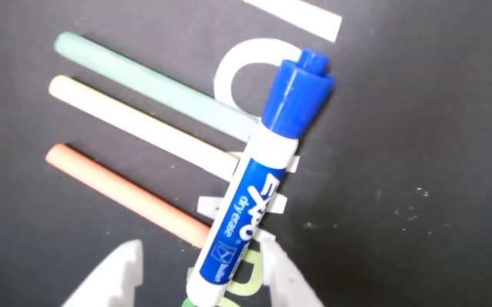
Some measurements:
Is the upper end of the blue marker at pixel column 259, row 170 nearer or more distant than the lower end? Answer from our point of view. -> Nearer
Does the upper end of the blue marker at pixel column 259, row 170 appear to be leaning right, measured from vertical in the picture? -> Yes
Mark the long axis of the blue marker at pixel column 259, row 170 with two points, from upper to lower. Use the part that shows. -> column 315, row 52 and column 196, row 306
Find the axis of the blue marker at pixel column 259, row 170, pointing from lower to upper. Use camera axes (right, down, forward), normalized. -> (0.36, -0.82, -0.45)
